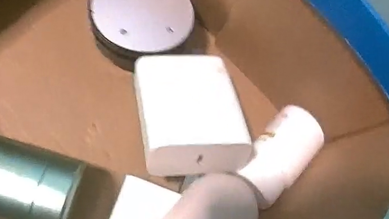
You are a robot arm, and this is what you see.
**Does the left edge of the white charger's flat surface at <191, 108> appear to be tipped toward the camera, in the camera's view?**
yes

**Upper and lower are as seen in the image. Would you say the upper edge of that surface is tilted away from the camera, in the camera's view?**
yes

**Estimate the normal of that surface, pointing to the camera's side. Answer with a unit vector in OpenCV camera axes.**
x=0.17, y=-0.54, z=-0.82

